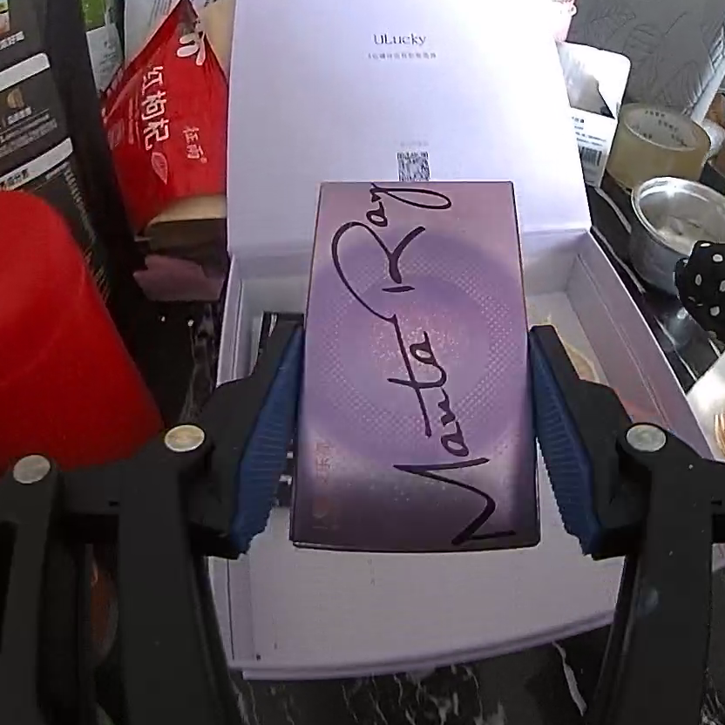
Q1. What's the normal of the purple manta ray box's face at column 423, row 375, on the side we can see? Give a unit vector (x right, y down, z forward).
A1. [-0.05, -0.26, -0.96]

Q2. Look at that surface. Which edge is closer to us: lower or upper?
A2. The lower edge

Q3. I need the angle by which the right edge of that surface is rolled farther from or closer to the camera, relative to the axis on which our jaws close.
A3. 0 deg

